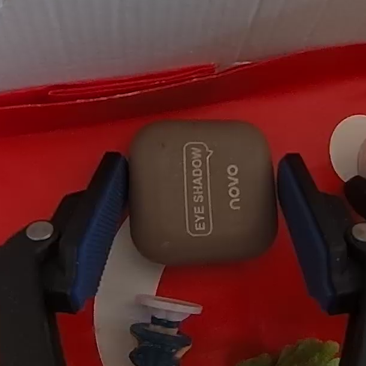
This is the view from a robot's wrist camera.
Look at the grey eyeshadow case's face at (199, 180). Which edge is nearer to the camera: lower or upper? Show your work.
Normal (right, down, forward): x=0.01, y=-0.26, z=-0.97
Result: The lower edge.
